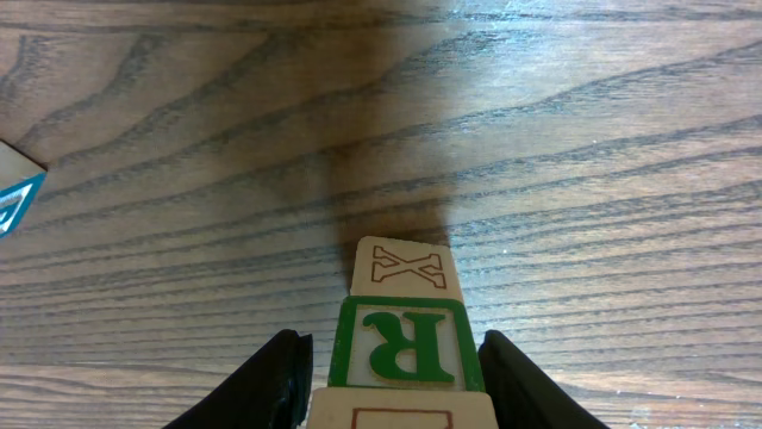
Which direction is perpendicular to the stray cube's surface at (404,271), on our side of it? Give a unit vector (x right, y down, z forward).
x=0.09, y=-0.91, z=-0.41
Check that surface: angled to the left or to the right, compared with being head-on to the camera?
right
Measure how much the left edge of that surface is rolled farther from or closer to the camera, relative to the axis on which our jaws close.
closer by 4 degrees
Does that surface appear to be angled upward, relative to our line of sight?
yes
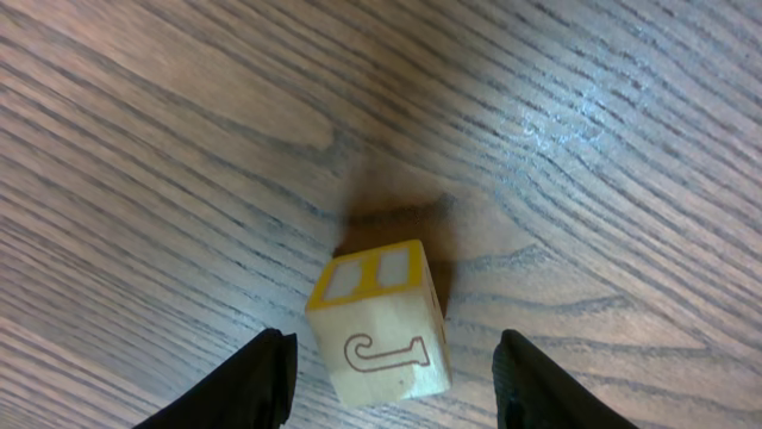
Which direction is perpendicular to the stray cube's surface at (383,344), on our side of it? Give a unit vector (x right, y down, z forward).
x=-0.10, y=0.26, z=-0.96
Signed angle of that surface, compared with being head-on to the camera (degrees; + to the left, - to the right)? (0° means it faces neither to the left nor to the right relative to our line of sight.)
6
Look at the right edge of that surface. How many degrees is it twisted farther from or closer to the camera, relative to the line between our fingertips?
closer by 5 degrees
